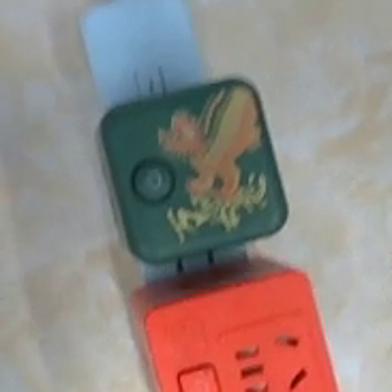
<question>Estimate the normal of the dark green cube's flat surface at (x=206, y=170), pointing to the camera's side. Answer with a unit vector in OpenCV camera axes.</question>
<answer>(0.10, -0.02, -0.99)</answer>
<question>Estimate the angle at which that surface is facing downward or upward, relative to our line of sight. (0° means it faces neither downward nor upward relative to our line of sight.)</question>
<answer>3° up</answer>
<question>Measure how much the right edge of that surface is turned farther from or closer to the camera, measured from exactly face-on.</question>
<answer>6° farther</answer>
